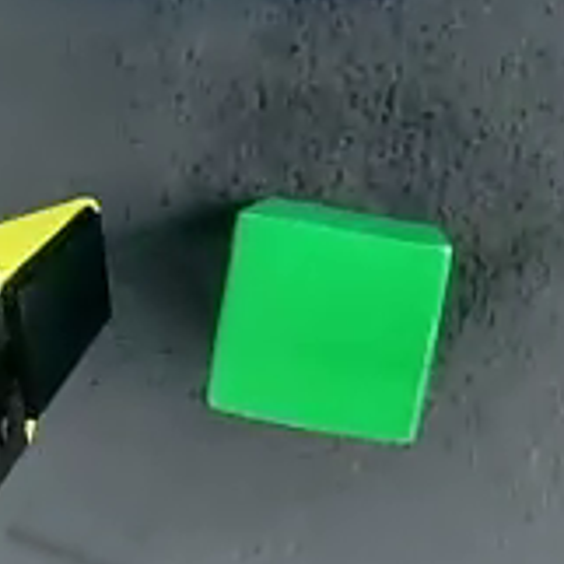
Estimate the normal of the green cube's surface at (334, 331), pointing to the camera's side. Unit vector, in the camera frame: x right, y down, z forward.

[-0.12, 0.19, -0.97]

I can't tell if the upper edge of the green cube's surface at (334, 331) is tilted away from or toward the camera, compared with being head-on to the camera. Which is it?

toward

